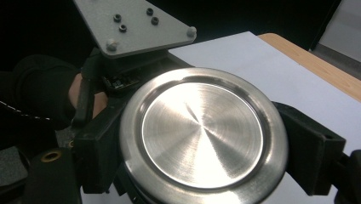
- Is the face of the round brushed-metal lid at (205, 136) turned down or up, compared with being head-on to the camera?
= up
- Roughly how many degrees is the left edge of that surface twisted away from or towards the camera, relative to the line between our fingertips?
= 0 degrees
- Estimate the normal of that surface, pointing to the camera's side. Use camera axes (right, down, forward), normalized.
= x=0.01, y=-0.49, z=-0.87
